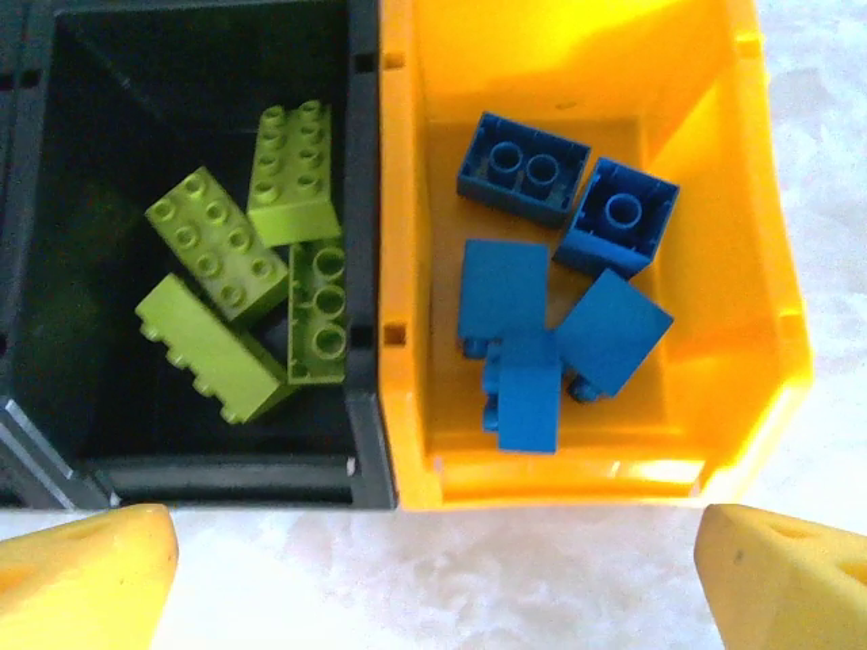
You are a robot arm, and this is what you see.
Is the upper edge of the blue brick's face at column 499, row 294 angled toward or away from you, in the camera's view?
away from me

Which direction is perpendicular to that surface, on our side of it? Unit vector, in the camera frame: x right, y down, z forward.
x=-0.02, y=-0.19, z=-0.98

